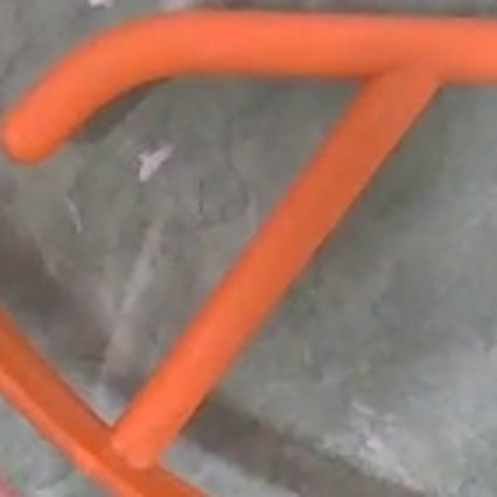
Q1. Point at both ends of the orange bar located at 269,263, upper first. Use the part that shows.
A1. 417,63 and 123,458

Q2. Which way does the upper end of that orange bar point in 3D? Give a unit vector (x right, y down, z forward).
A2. x=0.58, y=-0.78, z=-0.23

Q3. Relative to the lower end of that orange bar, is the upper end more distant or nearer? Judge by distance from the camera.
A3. nearer

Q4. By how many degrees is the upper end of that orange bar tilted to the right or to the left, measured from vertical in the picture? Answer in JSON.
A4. {"direction": "right", "degrees": 37}

